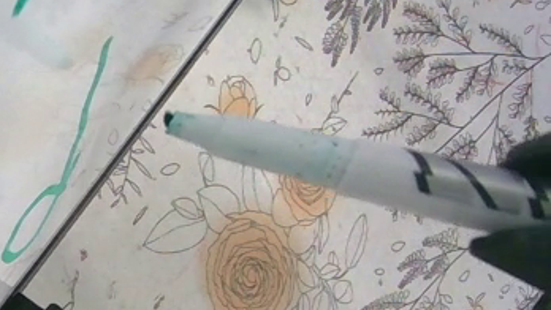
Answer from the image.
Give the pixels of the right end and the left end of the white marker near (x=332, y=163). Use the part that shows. (x=550, y=216) and (x=163, y=120)
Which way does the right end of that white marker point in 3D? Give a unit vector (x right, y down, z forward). x=0.95, y=0.31, z=-0.07
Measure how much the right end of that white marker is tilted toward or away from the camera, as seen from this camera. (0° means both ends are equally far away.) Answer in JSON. {"direction": "toward", "degrees": 1}
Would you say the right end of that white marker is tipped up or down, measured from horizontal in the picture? down
